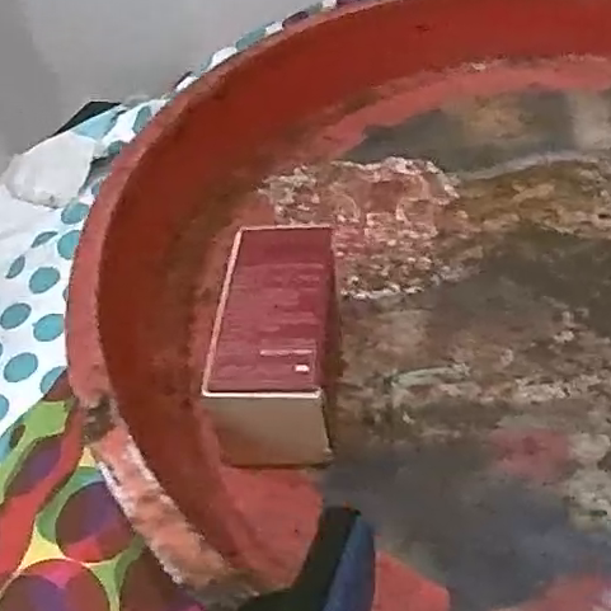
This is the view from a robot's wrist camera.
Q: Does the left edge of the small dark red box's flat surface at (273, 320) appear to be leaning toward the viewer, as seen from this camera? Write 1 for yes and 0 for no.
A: 0
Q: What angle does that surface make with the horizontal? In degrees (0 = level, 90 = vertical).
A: 1°.
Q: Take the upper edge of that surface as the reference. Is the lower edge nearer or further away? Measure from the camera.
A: Nearer.
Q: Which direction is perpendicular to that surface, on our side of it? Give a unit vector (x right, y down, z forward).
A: x=-0.13, y=-0.72, z=-0.68
